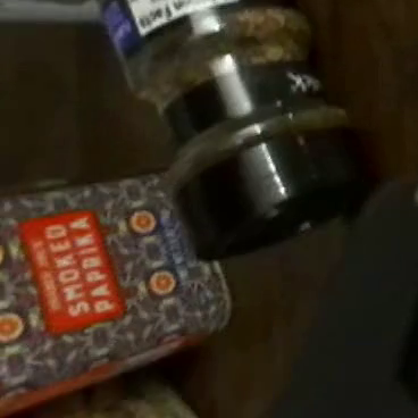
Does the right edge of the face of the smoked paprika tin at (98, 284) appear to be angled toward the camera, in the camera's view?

no

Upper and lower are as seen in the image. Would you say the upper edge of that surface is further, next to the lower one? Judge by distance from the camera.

yes

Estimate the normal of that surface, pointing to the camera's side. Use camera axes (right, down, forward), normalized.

[0.51, -0.35, -0.79]

